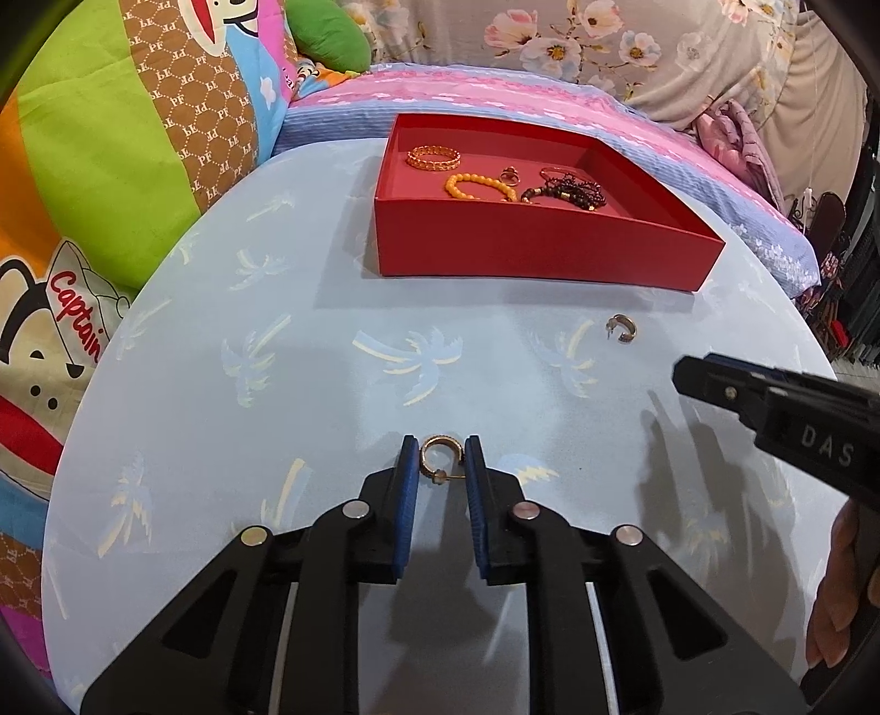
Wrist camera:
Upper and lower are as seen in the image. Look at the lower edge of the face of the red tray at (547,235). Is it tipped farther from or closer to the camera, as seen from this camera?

Farther

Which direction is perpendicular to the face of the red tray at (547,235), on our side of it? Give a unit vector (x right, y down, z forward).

(0.07, 0.81, -0.59)

